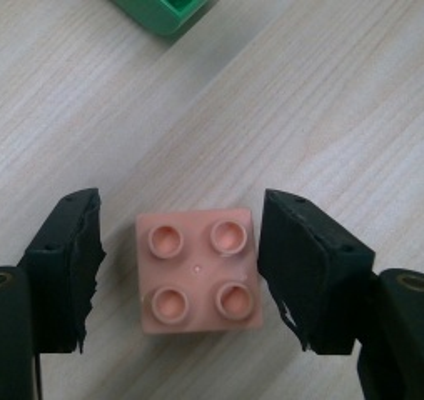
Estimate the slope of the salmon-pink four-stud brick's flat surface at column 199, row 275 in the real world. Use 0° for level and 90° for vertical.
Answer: 4 degrees
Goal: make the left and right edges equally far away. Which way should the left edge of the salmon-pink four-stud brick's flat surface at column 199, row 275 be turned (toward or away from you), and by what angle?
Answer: Turn it 6 degrees away from me
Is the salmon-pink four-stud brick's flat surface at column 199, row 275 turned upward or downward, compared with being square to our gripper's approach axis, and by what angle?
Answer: 31 degrees up
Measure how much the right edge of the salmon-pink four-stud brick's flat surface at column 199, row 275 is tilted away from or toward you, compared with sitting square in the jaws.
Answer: 1 degree toward
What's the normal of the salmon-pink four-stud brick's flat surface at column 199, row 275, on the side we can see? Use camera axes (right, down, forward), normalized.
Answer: (0.14, -0.24, -0.96)
